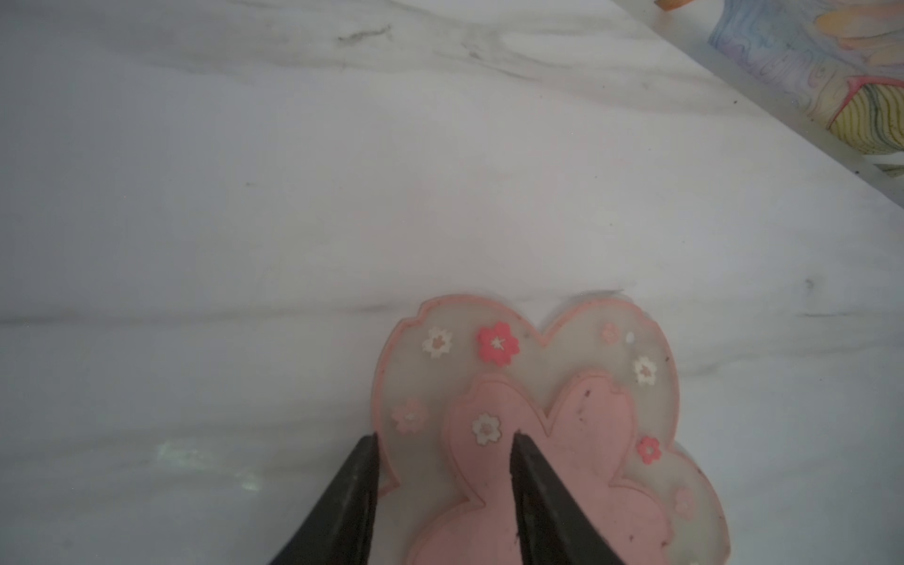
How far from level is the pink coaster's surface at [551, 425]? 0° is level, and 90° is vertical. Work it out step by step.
Normal (right, down, forward): (0.26, -0.12, -0.96)
Up: (0.26, -0.12, -0.96)
Result: 0 degrees
